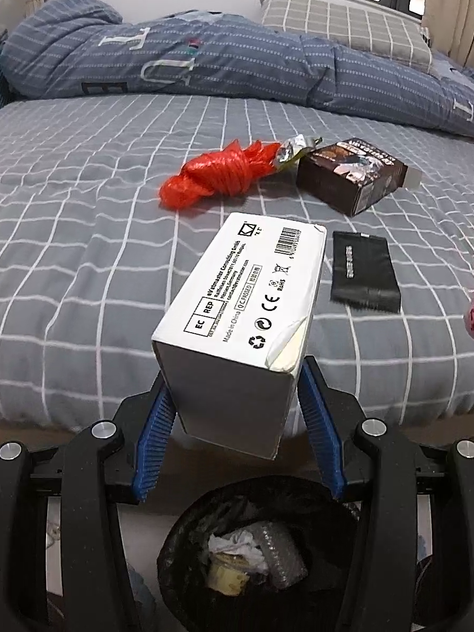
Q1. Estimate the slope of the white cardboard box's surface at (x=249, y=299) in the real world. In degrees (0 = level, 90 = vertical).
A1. 6 degrees

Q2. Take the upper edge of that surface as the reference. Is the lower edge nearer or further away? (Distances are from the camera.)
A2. nearer

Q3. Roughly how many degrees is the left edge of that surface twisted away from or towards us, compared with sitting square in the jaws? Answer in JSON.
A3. {"direction": "away", "degrees": 2}

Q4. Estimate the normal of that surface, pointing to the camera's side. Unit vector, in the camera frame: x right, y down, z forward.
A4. x=-0.02, y=-0.67, z=-0.74

